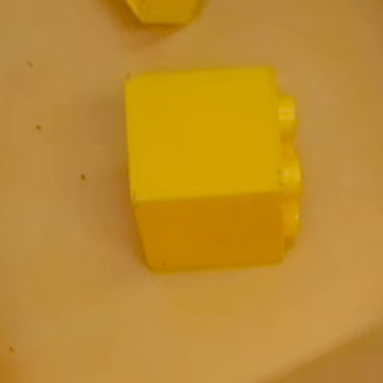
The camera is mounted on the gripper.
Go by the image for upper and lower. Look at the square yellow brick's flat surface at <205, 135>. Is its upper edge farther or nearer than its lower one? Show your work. Normal (right, down, forward): (-0.09, -0.53, -0.85)
Result: Farther
